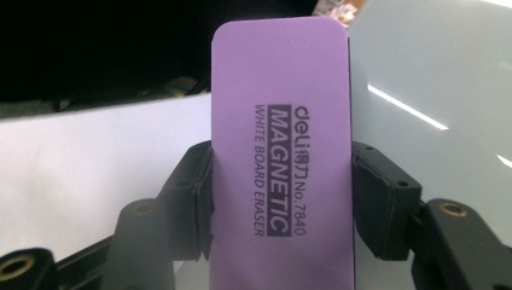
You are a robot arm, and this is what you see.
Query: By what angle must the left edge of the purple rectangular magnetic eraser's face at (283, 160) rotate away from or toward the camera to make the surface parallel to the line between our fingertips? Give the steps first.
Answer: Normal (right, down, forward): (-0.11, -0.02, -0.99)
Line between the fingertips: (1.00, 0.01, 0.01)
Result: Turn it toward the camera by 7°
